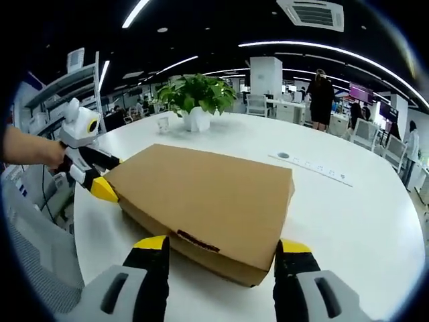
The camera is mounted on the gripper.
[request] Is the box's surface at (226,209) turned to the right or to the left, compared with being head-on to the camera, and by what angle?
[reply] to the left by 2°
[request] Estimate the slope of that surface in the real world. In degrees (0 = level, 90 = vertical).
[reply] 1°
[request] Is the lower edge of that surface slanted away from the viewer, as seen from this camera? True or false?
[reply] false
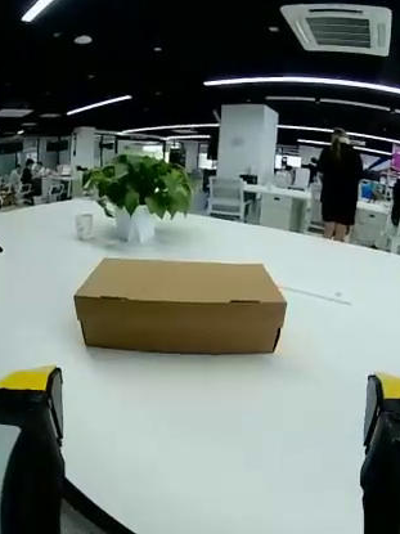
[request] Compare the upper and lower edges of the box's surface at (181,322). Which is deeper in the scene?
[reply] the lower edge
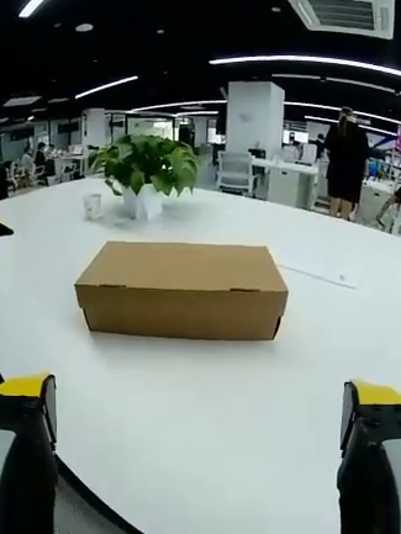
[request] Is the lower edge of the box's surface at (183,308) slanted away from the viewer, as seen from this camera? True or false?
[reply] true
